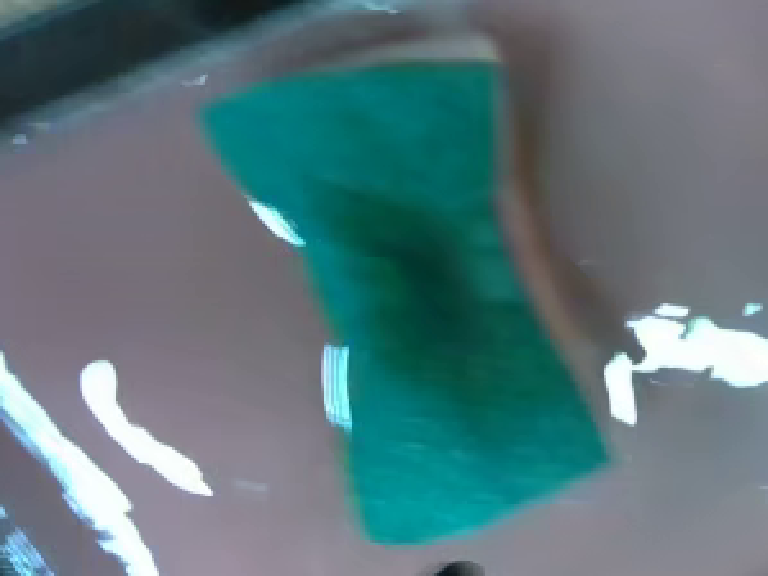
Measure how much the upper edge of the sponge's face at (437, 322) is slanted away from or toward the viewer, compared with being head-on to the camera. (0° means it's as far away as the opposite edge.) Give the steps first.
Normal (right, down, forward): (-0.07, 0.16, -0.99)
Result: Toward by 11 degrees.
